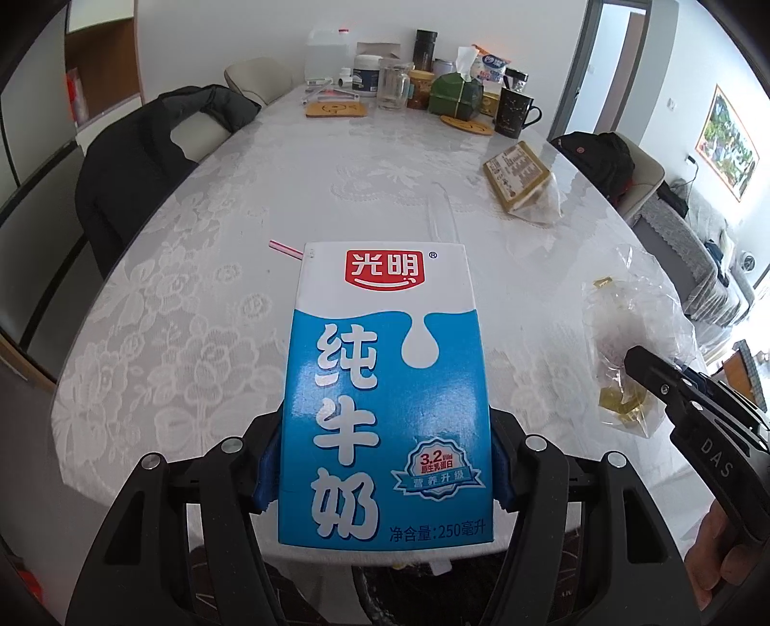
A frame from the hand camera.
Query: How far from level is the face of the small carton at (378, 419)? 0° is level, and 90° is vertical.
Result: 10°
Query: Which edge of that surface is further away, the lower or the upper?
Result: The upper edge
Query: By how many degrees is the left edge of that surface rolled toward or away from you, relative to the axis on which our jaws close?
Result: Away from me by 1°
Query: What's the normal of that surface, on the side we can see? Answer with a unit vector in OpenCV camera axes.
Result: x=0.00, y=-0.48, z=-0.88
